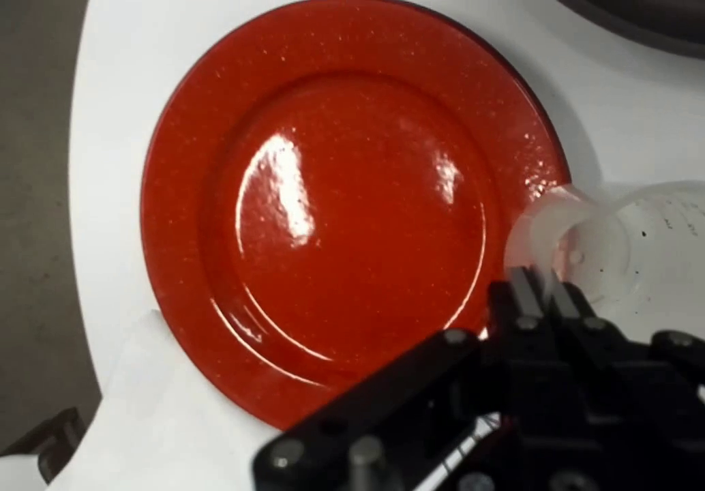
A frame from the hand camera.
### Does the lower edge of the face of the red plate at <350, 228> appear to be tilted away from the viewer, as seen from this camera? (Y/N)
Y

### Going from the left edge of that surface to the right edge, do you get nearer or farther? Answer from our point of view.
Nearer

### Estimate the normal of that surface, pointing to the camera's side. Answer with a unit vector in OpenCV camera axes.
[-0.34, 0.17, -0.93]

